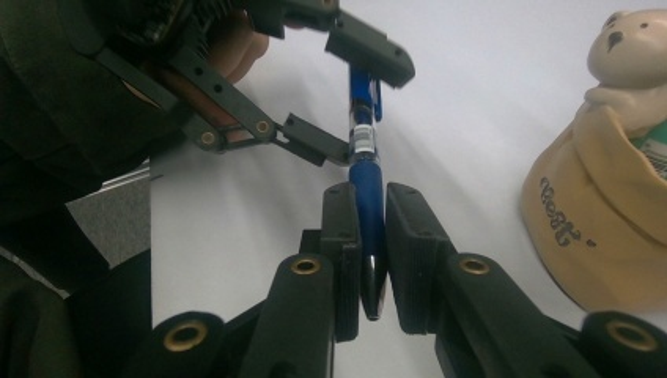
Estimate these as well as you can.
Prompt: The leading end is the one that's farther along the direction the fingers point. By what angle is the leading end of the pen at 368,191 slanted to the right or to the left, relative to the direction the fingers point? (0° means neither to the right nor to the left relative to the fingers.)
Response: 0°

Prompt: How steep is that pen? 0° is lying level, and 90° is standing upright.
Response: 2°

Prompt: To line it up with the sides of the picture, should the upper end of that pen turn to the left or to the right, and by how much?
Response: turn it 5° right

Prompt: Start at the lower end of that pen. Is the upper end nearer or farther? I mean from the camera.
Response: farther

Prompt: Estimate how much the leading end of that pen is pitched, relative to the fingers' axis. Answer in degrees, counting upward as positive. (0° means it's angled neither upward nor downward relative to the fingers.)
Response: 32

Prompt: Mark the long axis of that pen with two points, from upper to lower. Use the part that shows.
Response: 358,66 and 378,318

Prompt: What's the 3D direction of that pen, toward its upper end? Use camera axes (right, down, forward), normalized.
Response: [0.00, -0.77, 0.64]

